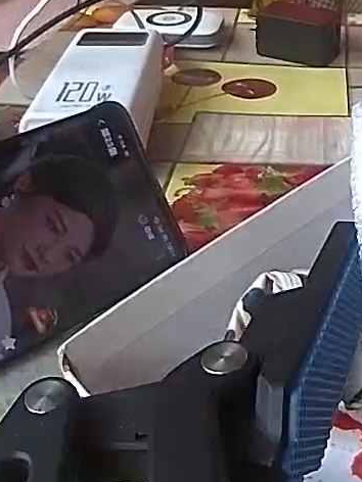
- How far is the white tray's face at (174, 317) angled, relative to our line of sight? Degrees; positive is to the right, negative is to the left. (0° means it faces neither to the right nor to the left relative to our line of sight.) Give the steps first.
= Normal (right, down, forward): x=0.66, y=0.13, z=-0.74
Result: 42
